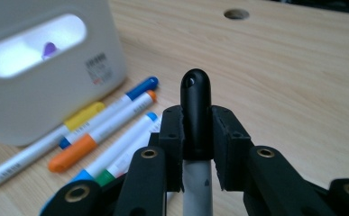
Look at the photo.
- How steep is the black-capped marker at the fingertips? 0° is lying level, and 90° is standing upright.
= 27 degrees
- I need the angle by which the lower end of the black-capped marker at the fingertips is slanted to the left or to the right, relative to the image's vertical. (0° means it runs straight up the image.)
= 4 degrees to the right
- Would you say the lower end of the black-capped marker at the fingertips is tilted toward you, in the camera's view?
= Yes
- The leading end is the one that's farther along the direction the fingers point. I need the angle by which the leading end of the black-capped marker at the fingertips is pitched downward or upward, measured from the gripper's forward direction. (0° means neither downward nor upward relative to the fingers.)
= 59 degrees upward
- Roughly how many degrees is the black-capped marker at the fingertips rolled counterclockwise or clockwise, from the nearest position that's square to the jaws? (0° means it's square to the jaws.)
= 3 degrees counterclockwise
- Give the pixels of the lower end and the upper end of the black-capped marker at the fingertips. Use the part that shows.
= (201, 159) and (195, 68)
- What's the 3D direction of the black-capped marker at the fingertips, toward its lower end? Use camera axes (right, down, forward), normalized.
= (0.04, 0.97, -0.23)
